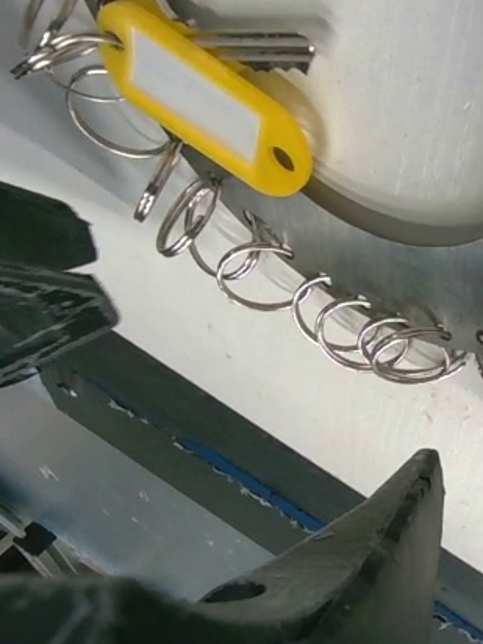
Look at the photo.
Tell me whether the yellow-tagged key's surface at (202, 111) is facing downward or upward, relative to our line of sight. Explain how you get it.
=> Normal (right, down, forward): x=-0.60, y=0.61, z=-0.51
Result: Down.
